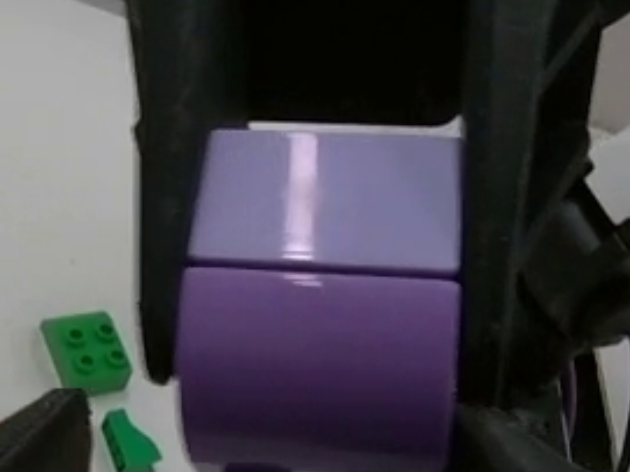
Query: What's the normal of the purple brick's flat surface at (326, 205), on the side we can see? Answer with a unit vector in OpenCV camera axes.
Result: x=-0.07, y=-0.52, z=-0.85
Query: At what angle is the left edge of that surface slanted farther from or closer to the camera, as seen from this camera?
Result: farther from the camera by 4 degrees
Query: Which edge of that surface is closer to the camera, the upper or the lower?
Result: the lower edge
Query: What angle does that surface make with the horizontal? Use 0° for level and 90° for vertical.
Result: 29 degrees
